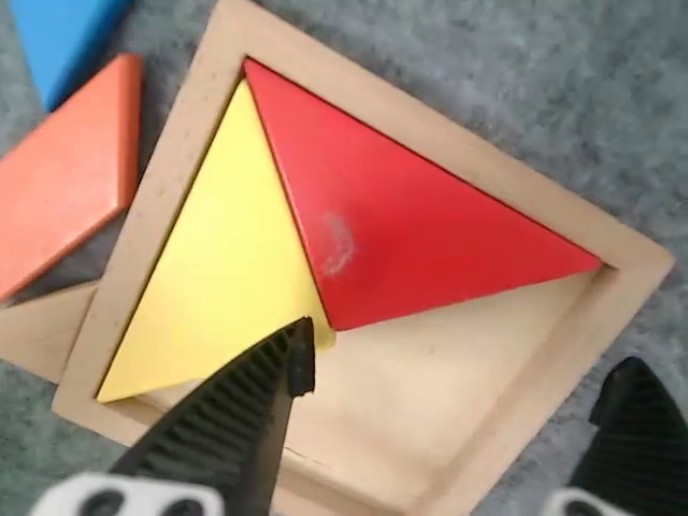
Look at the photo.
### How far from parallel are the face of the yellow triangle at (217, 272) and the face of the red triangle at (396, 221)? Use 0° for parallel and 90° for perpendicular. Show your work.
Normal (right, down, forward): x=-0.03, y=0.36, z=-0.93
Other normal: x=-0.04, y=0.30, z=-0.95
Result: 3 degrees

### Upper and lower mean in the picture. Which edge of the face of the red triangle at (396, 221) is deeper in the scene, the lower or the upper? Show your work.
Normal (right, down, forward): x=-0.04, y=0.30, z=-0.95
Result: lower

